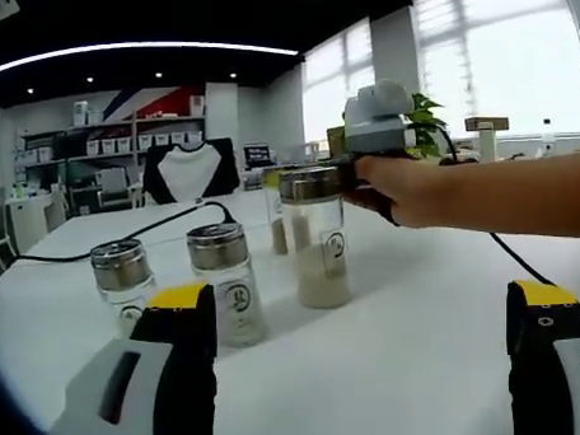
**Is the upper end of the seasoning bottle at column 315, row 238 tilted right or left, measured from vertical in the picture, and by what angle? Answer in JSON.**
{"direction": "left", "degrees": 8}

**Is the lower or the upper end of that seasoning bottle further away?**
lower

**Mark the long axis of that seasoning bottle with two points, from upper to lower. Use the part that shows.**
column 307, row 168 and column 326, row 308

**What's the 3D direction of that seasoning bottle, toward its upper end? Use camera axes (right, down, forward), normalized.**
(-0.12, -0.98, -0.18)

